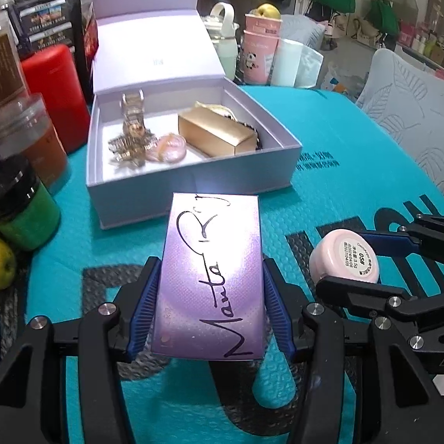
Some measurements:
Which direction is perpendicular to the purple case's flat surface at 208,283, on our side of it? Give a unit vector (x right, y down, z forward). [0.08, -0.50, -0.86]
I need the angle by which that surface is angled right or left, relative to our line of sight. 2° right
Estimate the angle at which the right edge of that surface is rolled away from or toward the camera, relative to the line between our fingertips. 1° away from the camera
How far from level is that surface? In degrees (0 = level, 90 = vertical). 6°
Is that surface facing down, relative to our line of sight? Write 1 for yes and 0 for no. 0
